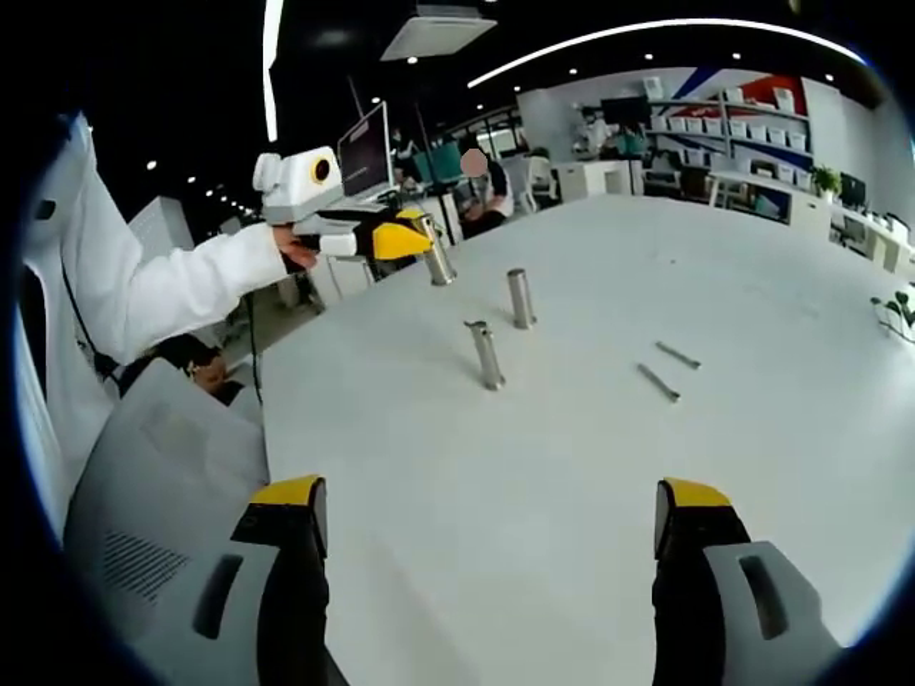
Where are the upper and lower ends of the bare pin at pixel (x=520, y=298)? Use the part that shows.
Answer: (x=514, y=268) and (x=526, y=329)
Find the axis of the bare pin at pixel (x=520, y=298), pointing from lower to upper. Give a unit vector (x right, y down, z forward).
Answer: (-0.27, -0.81, -0.52)
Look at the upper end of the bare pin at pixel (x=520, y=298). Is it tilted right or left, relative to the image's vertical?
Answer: Left.
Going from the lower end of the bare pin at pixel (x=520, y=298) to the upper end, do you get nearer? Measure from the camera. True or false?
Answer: True.
